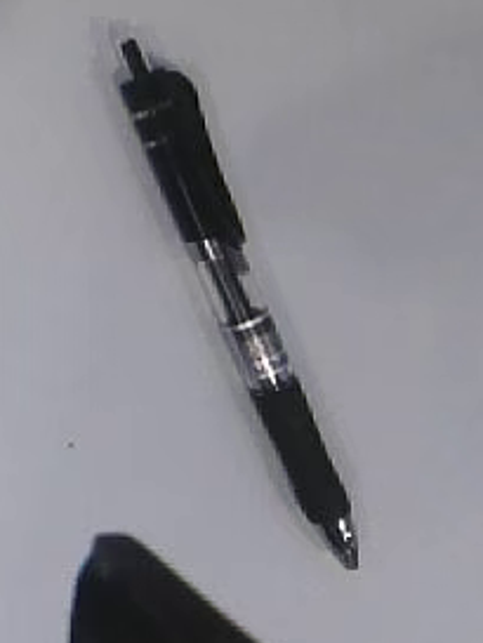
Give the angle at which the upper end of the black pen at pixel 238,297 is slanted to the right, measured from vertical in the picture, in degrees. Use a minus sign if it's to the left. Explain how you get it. Ends: upper 135,36; lower 348,570
Result: -22
